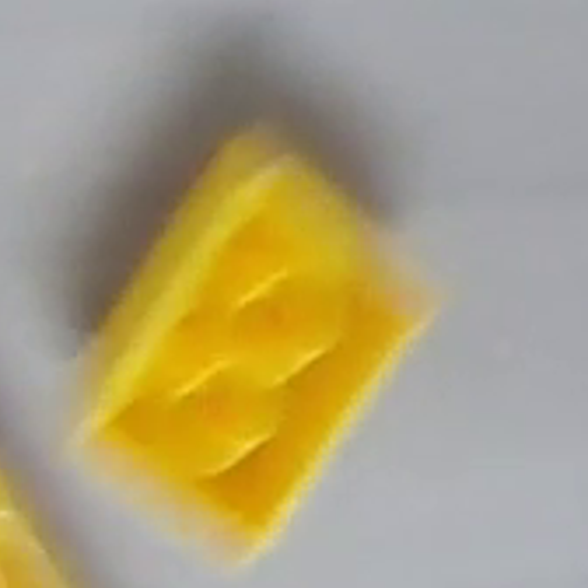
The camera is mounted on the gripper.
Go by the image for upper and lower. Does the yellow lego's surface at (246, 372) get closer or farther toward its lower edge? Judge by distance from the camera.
Farther
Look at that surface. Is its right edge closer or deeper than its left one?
Deeper
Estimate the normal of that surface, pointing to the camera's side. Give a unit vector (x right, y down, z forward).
(0.19, 0.36, -0.91)
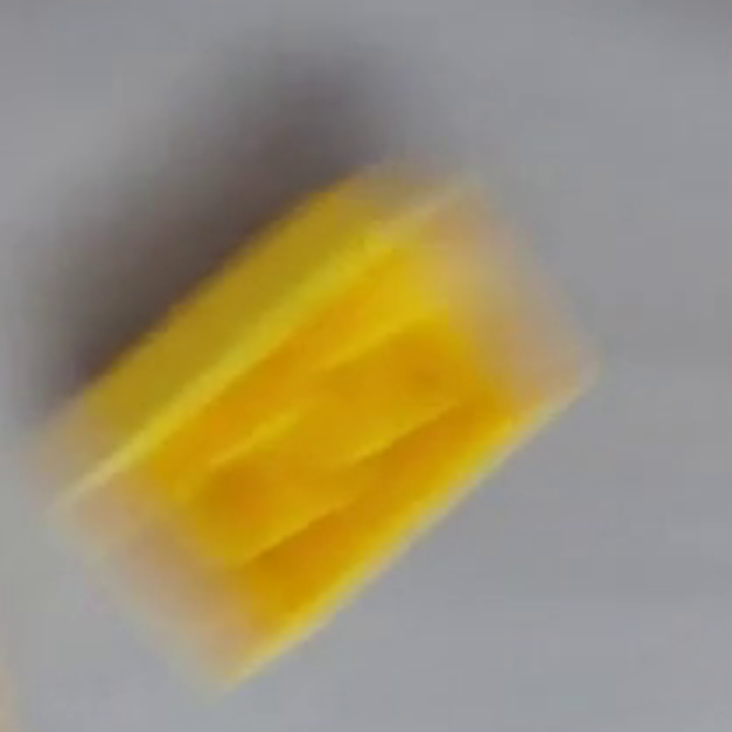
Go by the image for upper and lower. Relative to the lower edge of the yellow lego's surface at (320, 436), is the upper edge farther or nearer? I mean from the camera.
Nearer
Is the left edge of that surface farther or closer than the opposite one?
Closer
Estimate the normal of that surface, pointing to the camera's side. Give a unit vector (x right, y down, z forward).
(0.46, 0.24, -0.86)
